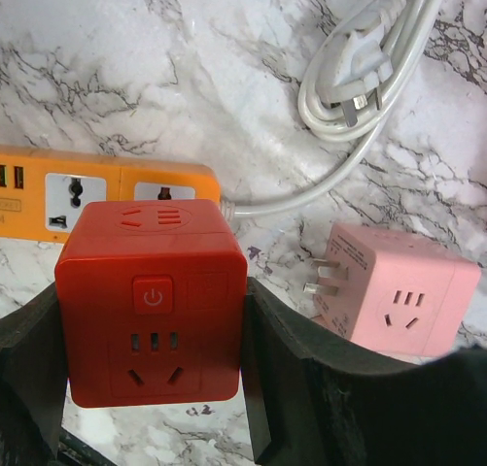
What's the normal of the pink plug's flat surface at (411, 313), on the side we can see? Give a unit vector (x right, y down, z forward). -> [0.15, 0.31, -0.94]
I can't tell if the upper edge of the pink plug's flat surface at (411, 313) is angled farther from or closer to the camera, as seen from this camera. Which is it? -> closer to the camera
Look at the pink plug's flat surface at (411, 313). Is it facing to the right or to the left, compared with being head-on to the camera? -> to the right
